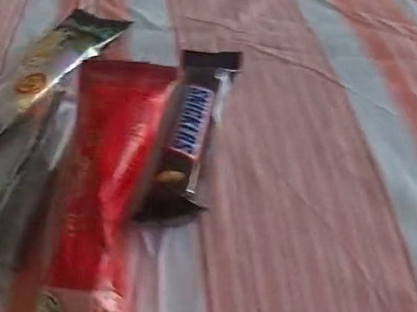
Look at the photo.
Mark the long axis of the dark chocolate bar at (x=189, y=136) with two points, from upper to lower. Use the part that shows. (x=214, y=45) and (x=163, y=228)
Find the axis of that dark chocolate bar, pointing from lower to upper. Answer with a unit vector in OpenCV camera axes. (0.18, -0.73, 0.66)
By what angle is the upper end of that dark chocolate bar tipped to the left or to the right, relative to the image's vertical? to the right by 16°
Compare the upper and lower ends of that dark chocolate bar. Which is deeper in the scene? the upper end
